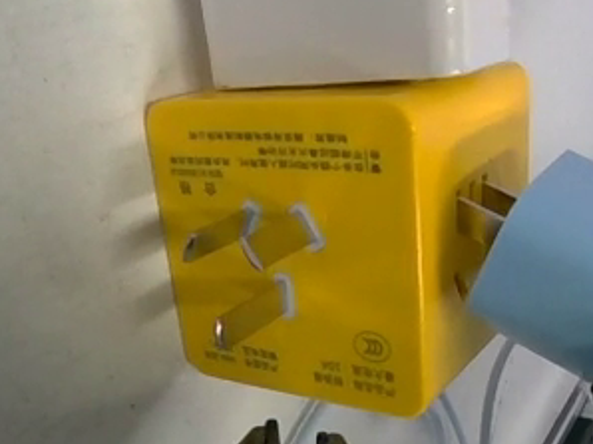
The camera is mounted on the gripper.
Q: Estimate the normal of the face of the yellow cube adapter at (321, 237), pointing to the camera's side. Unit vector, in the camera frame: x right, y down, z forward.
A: [-0.55, 0.24, -0.80]
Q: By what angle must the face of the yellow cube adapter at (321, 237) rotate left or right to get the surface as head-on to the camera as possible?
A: turn it right by 33 degrees
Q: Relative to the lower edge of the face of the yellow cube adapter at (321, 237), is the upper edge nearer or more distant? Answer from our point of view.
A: nearer
